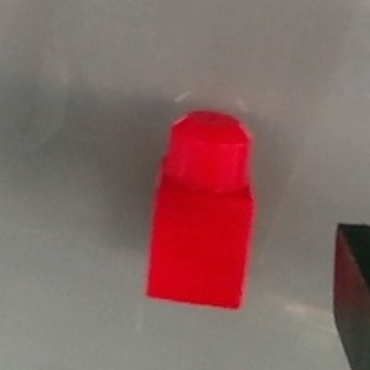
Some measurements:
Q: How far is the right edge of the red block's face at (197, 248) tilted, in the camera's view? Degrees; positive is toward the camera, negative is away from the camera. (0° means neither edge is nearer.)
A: 3
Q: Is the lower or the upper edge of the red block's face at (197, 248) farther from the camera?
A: lower
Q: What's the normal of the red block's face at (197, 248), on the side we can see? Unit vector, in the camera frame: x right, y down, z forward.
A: (-0.06, 0.26, -0.96)
